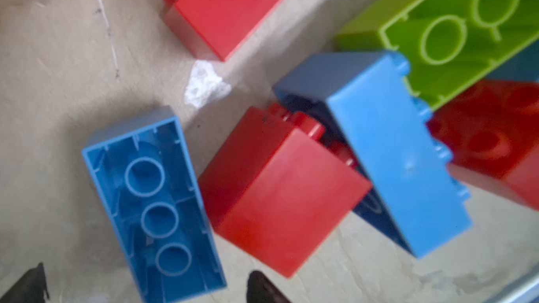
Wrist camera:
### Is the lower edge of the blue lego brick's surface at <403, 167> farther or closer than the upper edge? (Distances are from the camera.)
Farther.

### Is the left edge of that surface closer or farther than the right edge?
Closer.

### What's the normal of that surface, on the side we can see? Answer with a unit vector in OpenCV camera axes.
x=0.39, y=0.35, z=-0.85

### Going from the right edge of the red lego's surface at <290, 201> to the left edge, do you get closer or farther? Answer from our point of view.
Closer.

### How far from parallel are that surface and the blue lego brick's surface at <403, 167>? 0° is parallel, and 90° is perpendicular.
2 degrees.

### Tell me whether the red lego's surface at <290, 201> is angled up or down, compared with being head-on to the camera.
Down.

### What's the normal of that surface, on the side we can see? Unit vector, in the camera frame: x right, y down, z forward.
x=0.40, y=0.31, z=-0.86

